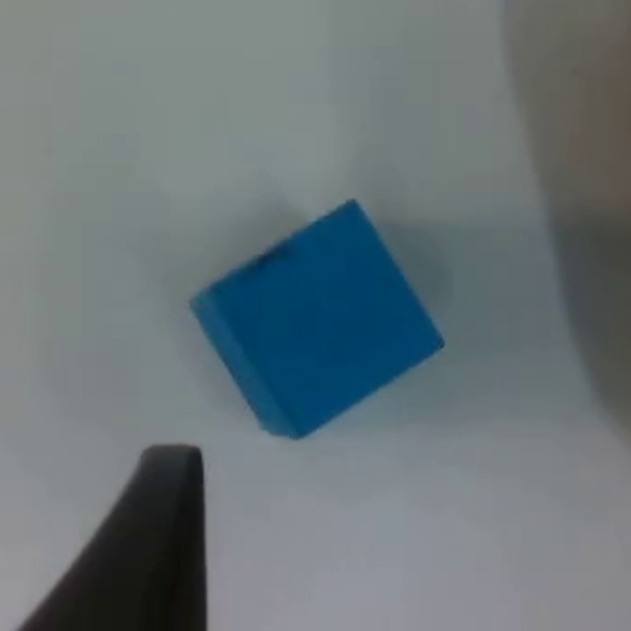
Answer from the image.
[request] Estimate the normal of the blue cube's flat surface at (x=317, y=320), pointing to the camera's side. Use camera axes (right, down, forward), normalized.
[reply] (0.21, -0.10, -0.97)
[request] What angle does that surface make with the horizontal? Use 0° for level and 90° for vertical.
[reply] 1°
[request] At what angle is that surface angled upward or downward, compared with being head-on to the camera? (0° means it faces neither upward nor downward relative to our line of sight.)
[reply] up by 6°
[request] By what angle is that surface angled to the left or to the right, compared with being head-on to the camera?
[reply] right by 12°
